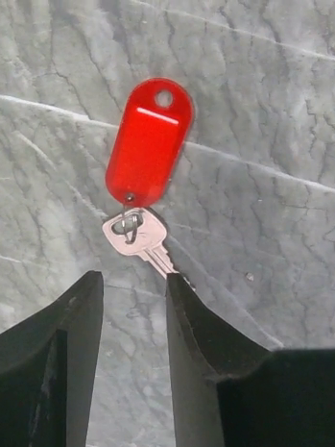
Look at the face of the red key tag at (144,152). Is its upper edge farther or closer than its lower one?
closer
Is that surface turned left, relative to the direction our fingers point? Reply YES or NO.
YES
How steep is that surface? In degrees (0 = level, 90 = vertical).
1°
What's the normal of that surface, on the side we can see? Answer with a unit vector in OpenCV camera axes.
(-0.11, 0.57, -0.81)
